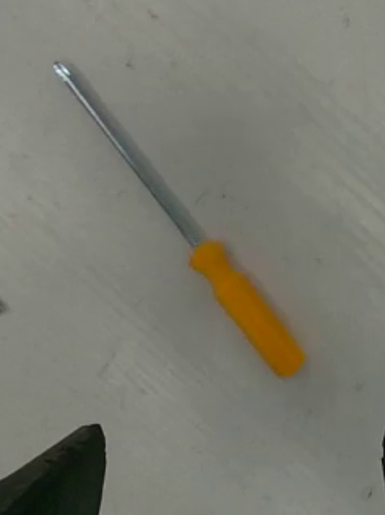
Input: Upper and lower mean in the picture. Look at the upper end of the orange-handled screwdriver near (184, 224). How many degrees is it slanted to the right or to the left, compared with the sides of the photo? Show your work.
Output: Ends: upper (59, 61); lower (296, 371)
Result: left by 37 degrees
